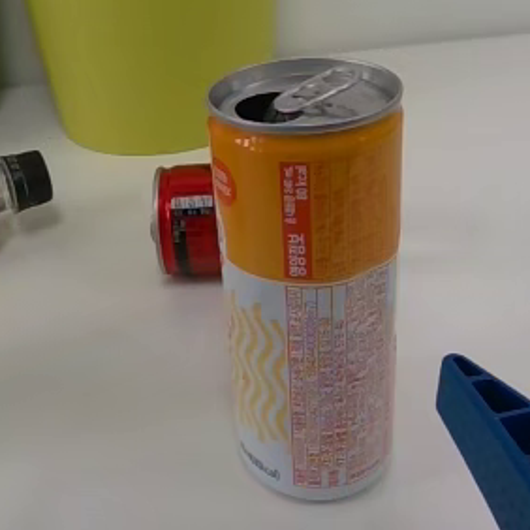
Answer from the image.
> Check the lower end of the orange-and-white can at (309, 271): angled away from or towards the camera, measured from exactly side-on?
away from the camera
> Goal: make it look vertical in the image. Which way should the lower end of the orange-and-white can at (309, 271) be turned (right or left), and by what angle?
turn it 2° left
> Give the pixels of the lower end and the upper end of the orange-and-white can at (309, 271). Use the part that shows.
(315, 499) and (302, 59)
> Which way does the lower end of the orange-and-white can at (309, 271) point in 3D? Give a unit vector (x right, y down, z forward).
[0.05, 0.85, 0.53]
